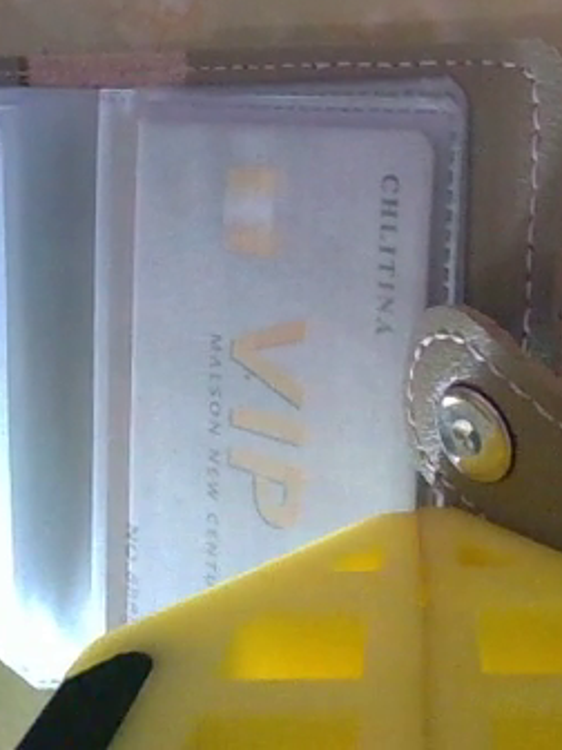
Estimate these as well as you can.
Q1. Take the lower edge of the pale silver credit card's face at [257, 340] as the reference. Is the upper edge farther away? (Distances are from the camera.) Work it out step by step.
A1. Normal (right, down, forward): x=-0.68, y=0.18, z=-0.71
Result: No

